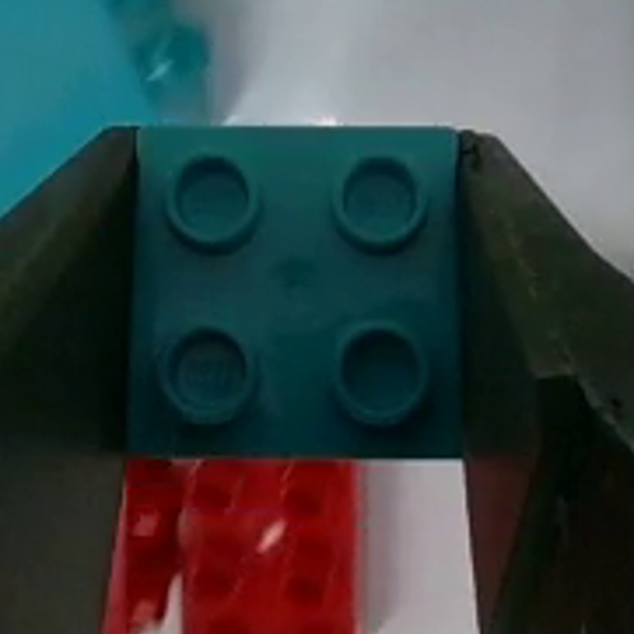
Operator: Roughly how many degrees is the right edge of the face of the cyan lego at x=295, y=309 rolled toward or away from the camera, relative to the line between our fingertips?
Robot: Toward by 2 deg
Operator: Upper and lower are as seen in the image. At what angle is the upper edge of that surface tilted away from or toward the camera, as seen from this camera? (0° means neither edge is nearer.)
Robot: Away by 2 deg
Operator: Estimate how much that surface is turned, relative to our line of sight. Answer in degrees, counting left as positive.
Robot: 5
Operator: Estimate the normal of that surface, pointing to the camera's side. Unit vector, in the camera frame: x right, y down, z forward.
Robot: (-0.07, -0.03, -1.00)
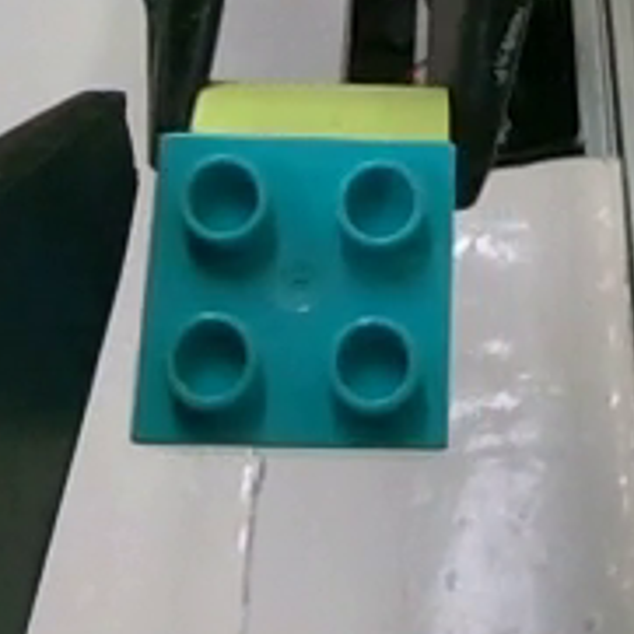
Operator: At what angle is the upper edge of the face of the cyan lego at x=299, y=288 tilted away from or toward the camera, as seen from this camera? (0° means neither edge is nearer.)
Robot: Away by 14 deg
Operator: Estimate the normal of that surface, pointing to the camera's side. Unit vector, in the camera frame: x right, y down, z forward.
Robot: (-0.03, -0.22, -0.98)
